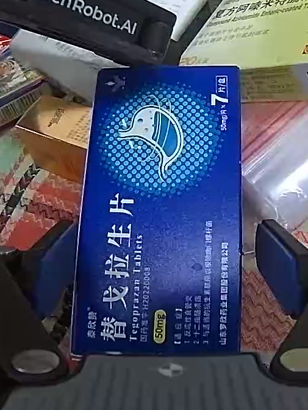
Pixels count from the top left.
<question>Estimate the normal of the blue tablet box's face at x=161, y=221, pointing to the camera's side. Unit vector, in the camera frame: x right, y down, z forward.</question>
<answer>x=-0.18, y=-0.28, z=-0.94</answer>
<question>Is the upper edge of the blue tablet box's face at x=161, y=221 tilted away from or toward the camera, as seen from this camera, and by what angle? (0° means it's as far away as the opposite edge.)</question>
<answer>Away by 14°</answer>
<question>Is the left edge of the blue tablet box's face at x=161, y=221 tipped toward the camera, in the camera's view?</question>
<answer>No</answer>
